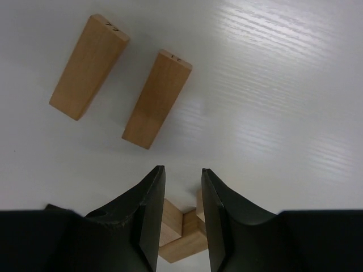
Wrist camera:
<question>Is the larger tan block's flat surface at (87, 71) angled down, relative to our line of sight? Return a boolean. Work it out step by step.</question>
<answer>Normal (right, down, forward): [-0.06, 0.52, -0.85]
Result: True</answer>
